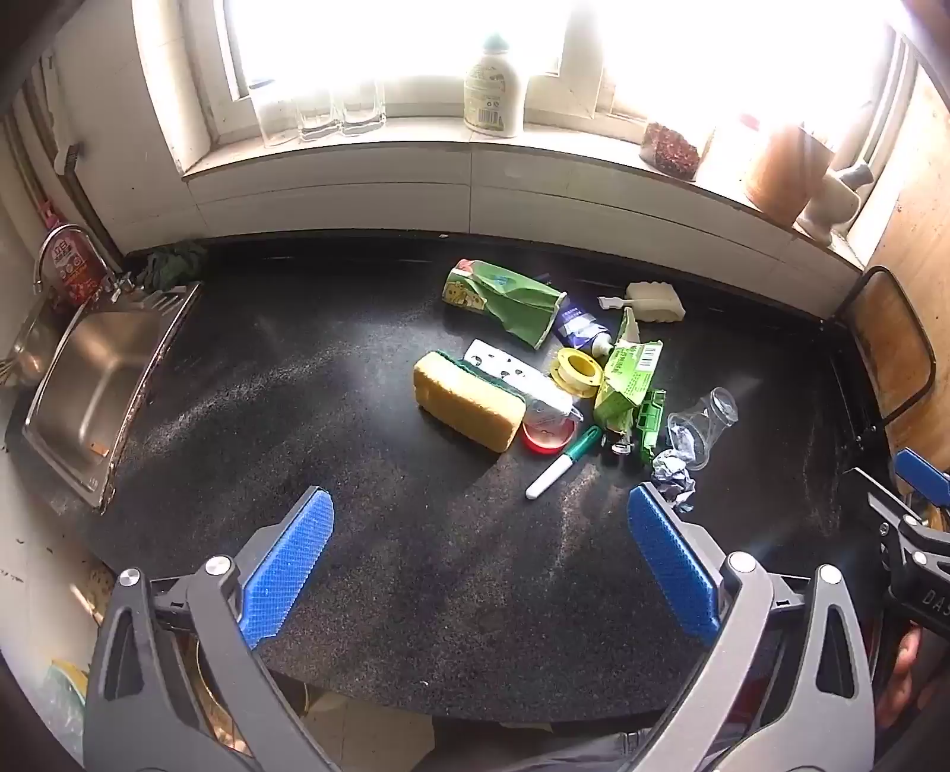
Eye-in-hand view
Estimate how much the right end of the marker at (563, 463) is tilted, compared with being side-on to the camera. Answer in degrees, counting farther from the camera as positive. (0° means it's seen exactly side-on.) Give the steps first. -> Ends: right (599, 427); left (526, 497)
Axis, left to right (right, down, forward): [0.75, -0.58, 0.31]
Result: 21
